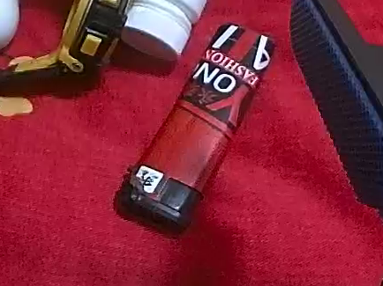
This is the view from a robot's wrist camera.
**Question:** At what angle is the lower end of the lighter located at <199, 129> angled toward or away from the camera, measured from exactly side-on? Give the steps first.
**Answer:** Ends: lower <142, 225>; upper <252, 28>
Axis, upper to lower (right, down, forward): x=-0.42, y=0.80, z=-0.44
Result: 29° toward the camera

